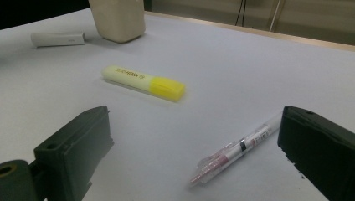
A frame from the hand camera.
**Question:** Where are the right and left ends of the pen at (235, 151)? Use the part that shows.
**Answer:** (286, 116) and (186, 184)

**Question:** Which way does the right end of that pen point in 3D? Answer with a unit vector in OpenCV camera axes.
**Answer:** [0.84, -0.38, 0.38]

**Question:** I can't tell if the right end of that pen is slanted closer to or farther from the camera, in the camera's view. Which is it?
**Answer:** farther

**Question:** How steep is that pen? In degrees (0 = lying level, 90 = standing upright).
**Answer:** 3 deg

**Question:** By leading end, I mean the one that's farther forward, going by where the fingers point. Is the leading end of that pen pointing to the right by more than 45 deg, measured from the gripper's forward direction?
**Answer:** yes

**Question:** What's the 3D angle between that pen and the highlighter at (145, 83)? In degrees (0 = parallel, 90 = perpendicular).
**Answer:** 57 deg

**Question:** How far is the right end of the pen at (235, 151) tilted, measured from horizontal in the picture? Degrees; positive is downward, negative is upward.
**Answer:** -34

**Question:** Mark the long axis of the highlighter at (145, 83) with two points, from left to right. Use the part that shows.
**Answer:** (102, 70) and (184, 94)

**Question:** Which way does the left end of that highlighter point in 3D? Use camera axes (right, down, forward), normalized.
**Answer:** [-0.91, -0.28, 0.31]

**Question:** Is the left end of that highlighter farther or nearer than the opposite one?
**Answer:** farther

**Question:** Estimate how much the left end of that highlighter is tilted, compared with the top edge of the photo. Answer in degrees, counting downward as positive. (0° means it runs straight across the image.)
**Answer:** -16

